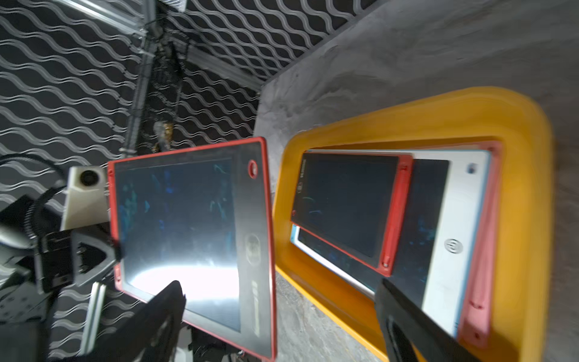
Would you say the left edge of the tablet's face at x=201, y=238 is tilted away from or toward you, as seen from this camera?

Away from me.

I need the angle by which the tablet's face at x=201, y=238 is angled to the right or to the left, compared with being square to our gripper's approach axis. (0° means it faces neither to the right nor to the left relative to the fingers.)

31° to the left.

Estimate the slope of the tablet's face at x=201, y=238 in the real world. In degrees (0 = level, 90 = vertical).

33°.

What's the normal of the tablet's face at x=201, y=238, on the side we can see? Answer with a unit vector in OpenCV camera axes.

(-0.46, 0.06, -0.89)

